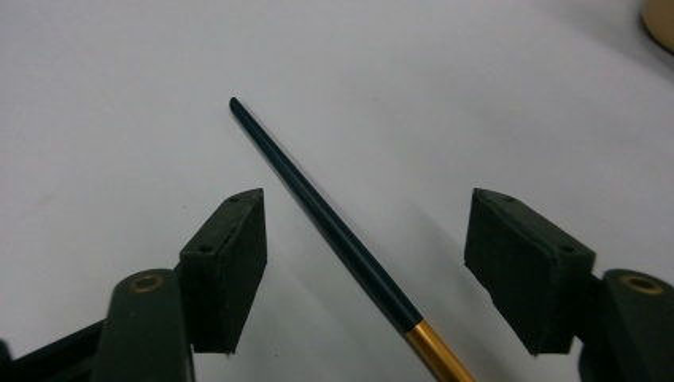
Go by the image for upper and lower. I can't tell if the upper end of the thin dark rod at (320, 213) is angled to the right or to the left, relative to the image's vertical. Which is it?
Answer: left
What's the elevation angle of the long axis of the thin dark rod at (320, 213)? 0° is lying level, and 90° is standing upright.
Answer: 0 deg
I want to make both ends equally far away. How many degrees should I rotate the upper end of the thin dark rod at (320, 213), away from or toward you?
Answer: turn it 21 deg toward me
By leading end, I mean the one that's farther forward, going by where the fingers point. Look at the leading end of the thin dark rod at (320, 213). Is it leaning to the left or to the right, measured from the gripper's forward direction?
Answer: left
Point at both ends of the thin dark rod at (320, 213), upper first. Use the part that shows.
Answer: (231, 99) and (412, 328)
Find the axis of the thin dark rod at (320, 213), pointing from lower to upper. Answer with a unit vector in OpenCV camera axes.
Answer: x=-0.61, y=-0.73, z=0.32
